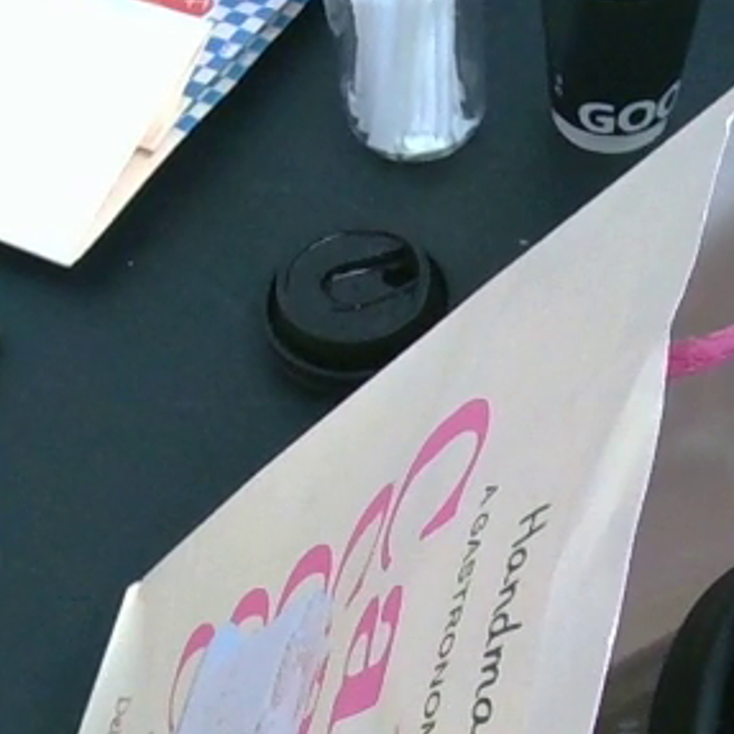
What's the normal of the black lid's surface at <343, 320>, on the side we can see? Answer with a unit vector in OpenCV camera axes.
x=-0.13, y=-0.61, z=-0.78
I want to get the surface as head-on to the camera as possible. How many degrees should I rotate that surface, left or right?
Turn it right by 11°.
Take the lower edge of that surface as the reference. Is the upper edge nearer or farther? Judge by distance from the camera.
Farther.
